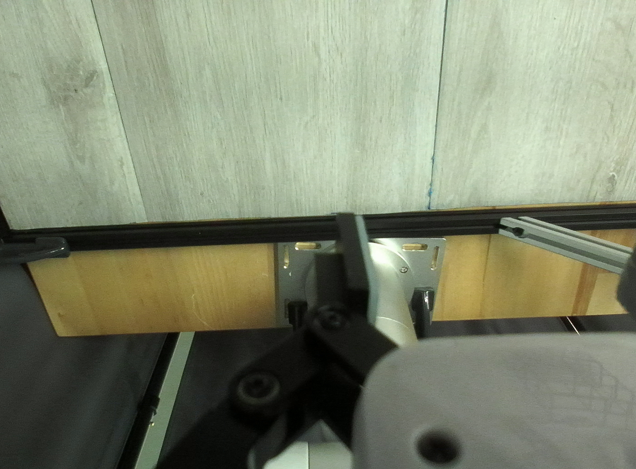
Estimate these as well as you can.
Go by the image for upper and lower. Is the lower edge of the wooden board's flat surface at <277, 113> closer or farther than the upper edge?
farther

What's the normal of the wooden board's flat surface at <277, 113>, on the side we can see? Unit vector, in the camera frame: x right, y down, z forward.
(0.01, 0.50, -0.86)

